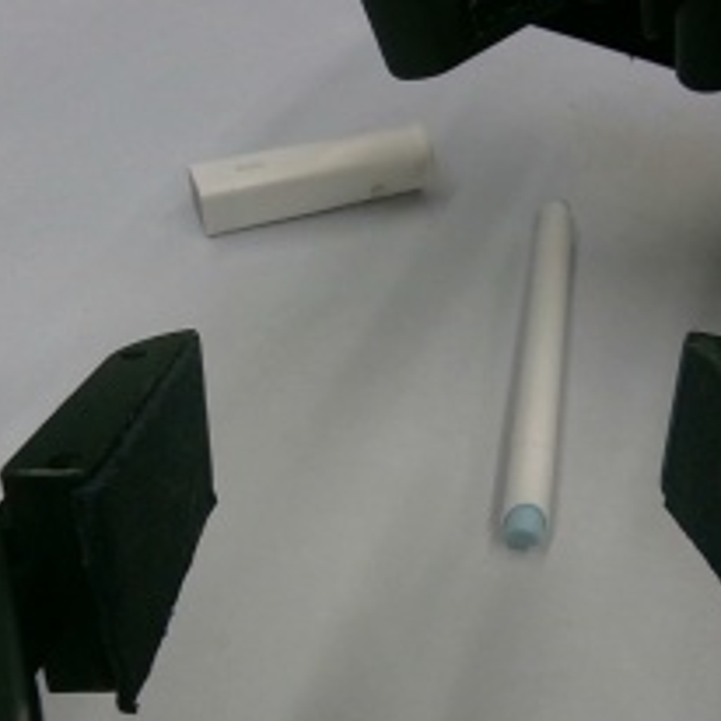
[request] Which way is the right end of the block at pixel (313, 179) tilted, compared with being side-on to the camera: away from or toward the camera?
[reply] Away from the camera.
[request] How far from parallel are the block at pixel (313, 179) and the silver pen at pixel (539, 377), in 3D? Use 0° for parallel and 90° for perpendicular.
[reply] 55°.
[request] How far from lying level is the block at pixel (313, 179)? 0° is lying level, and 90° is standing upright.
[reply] 1°.
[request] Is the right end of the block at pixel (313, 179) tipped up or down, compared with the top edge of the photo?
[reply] Up.
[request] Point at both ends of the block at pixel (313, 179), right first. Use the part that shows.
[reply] (432, 156) and (194, 202)
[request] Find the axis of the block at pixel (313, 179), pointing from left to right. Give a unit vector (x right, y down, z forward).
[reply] [0.93, -0.25, 0.28]
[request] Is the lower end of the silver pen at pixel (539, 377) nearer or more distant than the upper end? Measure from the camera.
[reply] Nearer.
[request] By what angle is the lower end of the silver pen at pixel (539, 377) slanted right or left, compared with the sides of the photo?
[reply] Left by 6°.
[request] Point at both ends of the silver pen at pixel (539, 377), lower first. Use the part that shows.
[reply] (520, 548) and (558, 201)
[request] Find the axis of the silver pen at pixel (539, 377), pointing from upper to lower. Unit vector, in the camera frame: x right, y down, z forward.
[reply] [-0.22, 0.72, -0.66]
